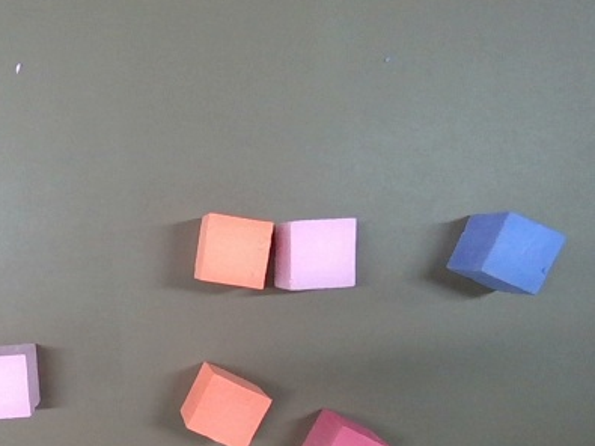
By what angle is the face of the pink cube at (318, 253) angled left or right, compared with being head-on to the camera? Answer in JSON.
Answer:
{"direction": "right", "degrees": 17}
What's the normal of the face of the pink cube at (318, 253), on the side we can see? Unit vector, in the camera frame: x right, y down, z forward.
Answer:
(0.26, -0.03, -0.97)
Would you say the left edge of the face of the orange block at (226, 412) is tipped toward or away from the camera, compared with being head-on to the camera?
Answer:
Toward
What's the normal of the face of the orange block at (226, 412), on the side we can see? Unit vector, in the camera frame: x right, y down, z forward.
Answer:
(0.27, -0.05, -0.96)
